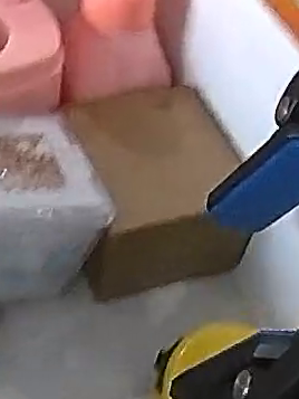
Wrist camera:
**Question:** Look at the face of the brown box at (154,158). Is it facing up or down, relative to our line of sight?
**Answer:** Up.

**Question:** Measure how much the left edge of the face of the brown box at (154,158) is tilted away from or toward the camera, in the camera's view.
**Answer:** 16 deg toward the camera.

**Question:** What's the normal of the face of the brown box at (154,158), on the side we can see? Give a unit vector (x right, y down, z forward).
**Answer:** (0.20, -0.61, -0.76)

